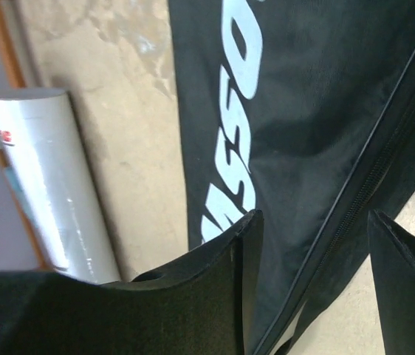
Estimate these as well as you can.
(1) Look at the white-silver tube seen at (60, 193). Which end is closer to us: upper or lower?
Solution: The upper end.
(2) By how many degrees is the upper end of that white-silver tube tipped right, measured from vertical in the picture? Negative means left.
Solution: -21
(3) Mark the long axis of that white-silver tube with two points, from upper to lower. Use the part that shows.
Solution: (21, 88) and (96, 288)
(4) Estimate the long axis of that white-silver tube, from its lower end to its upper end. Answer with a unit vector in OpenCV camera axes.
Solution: x=-0.11, y=-0.90, z=-0.42
